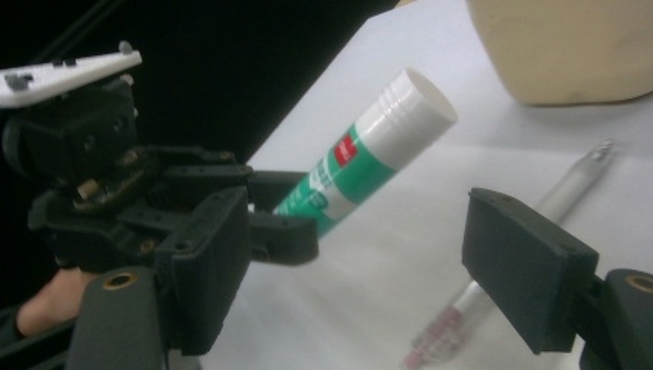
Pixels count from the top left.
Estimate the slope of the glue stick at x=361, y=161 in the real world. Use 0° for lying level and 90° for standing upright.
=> 15°
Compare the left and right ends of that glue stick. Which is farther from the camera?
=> the left end
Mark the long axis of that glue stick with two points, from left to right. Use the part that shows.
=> x=289, y=227 and x=439, y=90
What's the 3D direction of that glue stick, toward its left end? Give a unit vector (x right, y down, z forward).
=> x=-0.61, y=0.57, z=0.55
